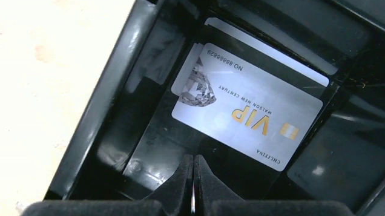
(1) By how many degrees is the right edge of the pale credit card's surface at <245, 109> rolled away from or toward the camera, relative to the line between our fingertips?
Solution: 6° toward
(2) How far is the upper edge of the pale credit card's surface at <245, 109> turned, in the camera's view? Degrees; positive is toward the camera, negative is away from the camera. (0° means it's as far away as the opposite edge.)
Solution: 6
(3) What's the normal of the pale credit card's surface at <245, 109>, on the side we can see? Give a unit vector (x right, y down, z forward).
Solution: (-0.11, 0.11, -0.99)
